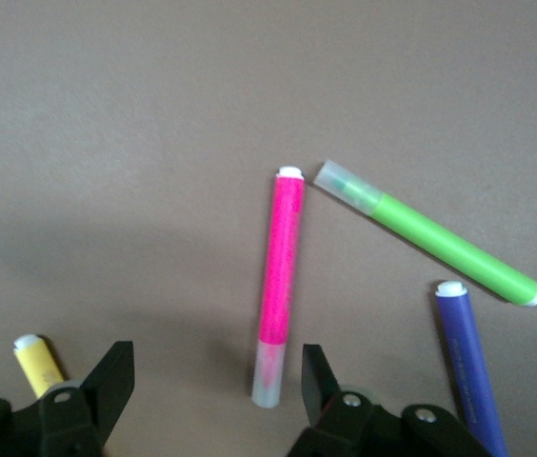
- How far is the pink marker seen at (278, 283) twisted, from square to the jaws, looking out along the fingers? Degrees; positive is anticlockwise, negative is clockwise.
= -6
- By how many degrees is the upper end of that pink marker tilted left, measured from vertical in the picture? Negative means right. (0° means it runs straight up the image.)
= -5
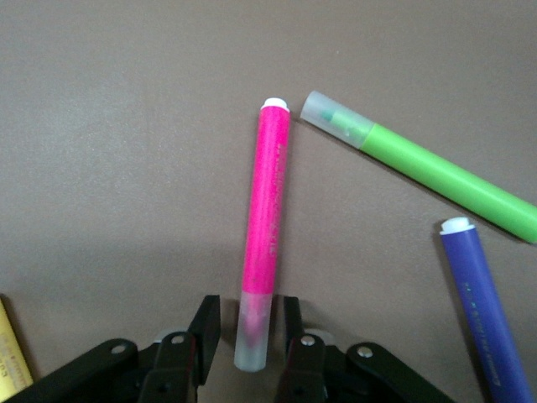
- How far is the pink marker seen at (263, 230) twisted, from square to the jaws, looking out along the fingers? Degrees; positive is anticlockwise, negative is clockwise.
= -7
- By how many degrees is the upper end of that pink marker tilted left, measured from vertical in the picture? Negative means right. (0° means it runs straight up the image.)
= -6
